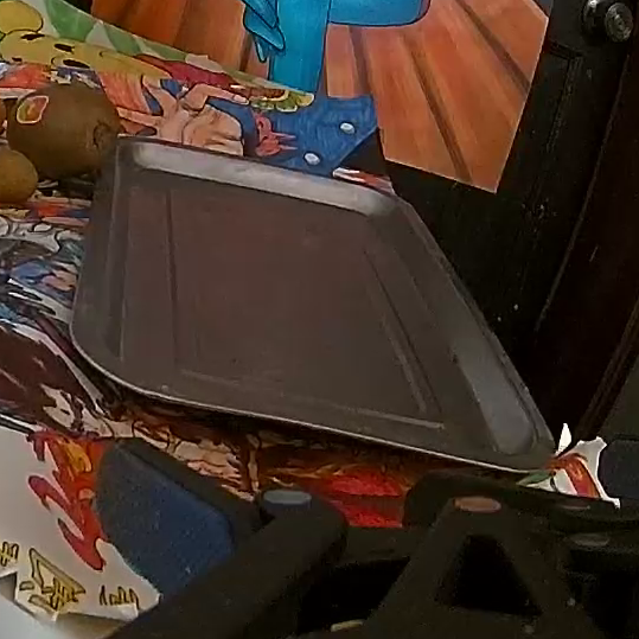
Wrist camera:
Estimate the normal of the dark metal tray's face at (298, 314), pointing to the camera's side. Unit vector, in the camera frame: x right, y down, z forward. [0.32, -0.86, -0.40]
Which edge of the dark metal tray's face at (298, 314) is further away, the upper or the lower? upper
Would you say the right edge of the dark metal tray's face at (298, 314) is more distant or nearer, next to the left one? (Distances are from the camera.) more distant
